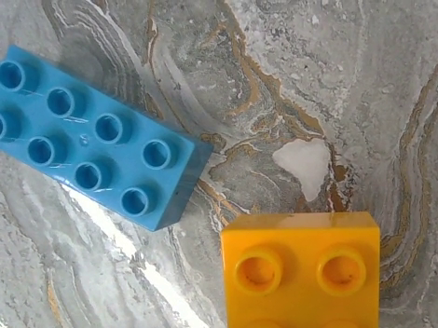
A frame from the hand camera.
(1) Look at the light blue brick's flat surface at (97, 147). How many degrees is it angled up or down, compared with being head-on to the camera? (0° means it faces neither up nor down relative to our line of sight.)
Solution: 2° up
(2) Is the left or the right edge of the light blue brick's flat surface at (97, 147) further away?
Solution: the left edge
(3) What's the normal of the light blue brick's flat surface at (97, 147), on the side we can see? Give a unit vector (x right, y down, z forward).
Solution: (-0.25, -0.01, -0.97)
